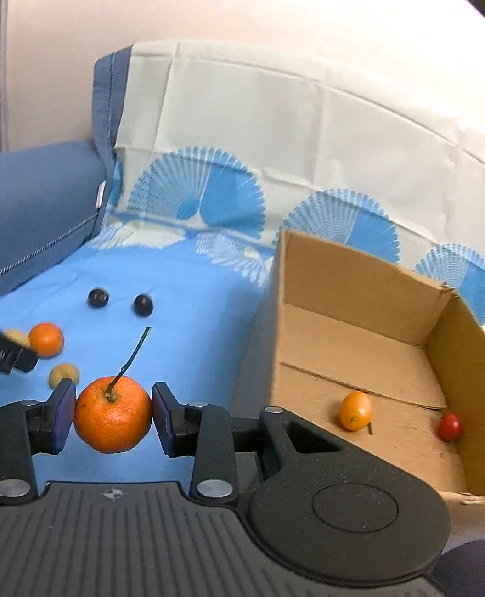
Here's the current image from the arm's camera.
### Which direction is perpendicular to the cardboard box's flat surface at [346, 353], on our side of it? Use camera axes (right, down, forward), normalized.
(0.23, -0.83, -0.50)

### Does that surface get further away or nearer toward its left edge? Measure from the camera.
nearer

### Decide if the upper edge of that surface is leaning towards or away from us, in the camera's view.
away

